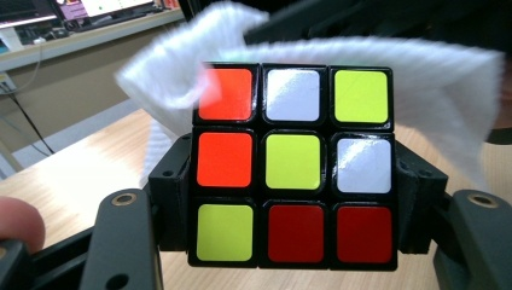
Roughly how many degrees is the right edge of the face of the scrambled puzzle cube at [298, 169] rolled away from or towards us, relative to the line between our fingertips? 2° towards us
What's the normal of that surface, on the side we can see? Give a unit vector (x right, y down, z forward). x=-0.04, y=-0.08, z=-1.00
